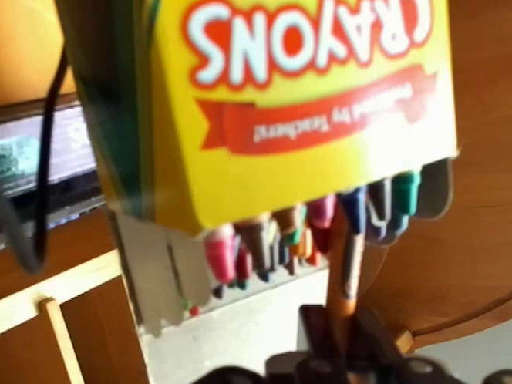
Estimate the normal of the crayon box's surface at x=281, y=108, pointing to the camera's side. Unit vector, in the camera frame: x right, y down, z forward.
x=0.47, y=0.06, z=-0.88
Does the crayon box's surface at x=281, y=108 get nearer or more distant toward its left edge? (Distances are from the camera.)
nearer
